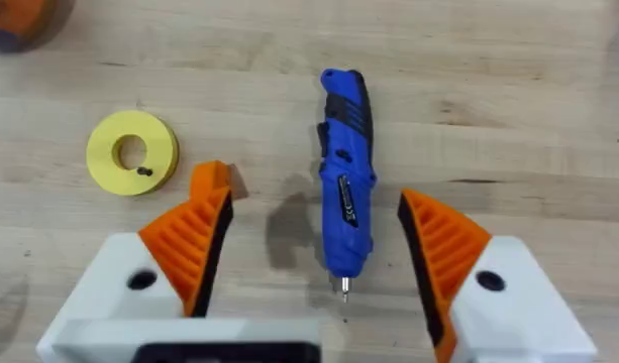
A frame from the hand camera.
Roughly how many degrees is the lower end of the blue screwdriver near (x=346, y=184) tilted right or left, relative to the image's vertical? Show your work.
Ends: lower (x=346, y=302); upper (x=346, y=68)
Result: 0°
